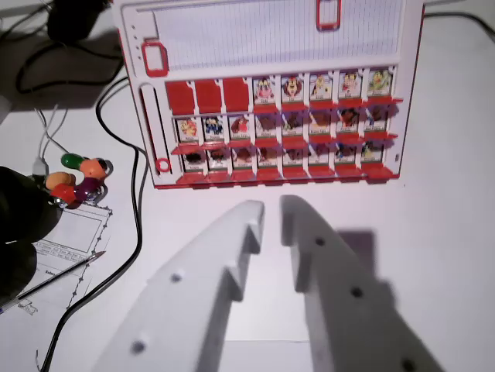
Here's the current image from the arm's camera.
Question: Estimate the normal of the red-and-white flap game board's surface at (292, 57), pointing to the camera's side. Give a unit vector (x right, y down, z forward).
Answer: (-0.03, 0.42, -0.91)

